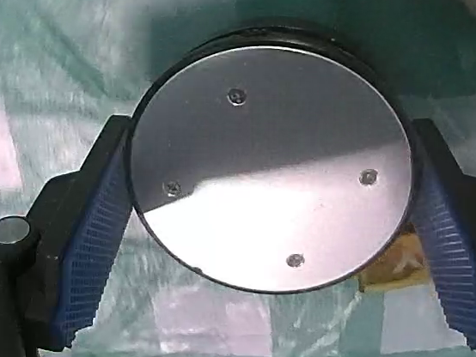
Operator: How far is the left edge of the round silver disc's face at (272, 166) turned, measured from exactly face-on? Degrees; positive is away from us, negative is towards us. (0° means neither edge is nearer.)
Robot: 4
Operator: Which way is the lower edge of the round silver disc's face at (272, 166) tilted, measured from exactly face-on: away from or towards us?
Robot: Away from us.
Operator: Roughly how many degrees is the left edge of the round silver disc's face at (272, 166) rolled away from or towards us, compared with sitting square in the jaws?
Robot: Away from us by 4 degrees.
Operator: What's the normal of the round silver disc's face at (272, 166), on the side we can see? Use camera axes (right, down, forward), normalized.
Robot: x=-0.13, y=0.46, z=-0.88
